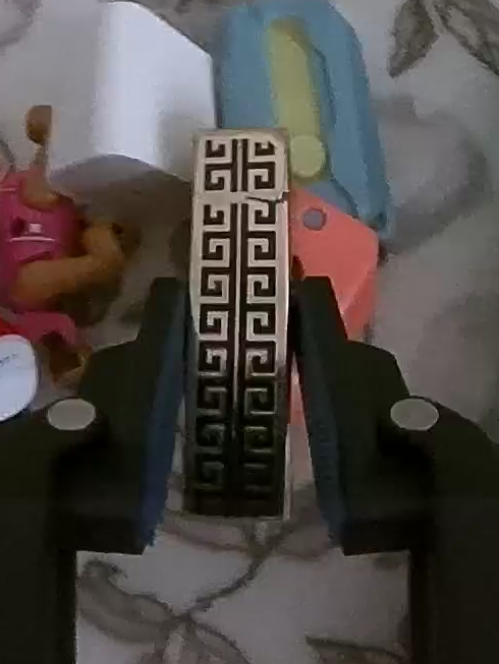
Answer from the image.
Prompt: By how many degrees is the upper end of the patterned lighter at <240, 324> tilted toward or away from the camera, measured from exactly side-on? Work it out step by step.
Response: Ends: upper <245, 129>; lower <234, 517>
Axis, lower to upper (right, down, forward): [0.02, -1.00, 0.09]
Result: 7° away from the camera.

